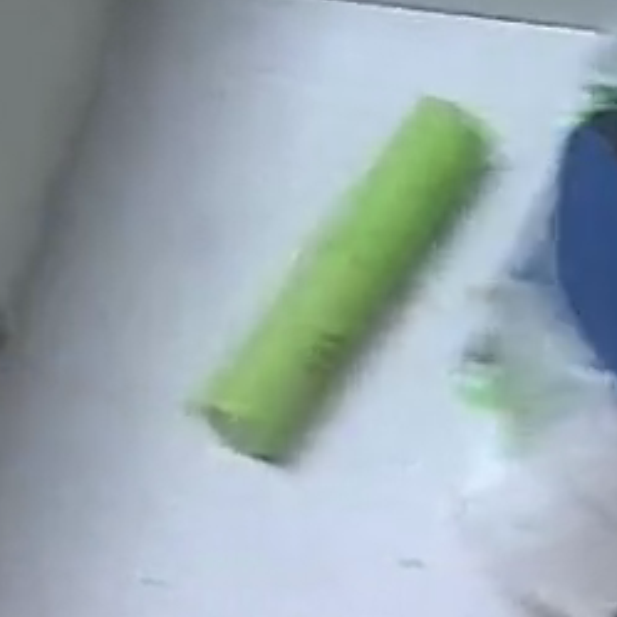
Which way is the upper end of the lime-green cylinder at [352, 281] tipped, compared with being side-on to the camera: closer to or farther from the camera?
Farther.
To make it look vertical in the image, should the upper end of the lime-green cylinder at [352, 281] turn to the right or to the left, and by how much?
Turn it left by 35 deg.
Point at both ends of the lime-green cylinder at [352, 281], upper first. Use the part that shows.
[470, 110] and [230, 450]
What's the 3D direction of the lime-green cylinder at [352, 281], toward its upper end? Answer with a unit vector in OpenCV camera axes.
(0.54, -0.76, 0.36)
